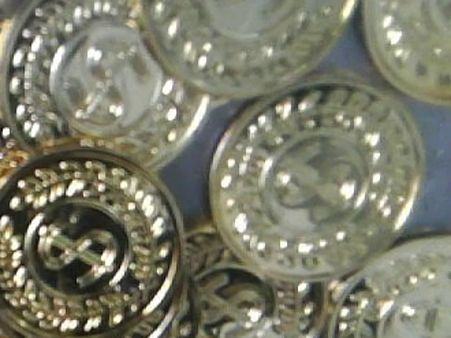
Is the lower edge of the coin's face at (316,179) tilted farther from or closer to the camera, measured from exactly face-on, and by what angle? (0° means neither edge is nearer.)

11 degrees farther

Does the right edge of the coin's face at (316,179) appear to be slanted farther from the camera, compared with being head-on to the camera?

yes

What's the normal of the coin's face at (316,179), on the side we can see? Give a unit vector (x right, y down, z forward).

[0.24, 0.16, -0.96]

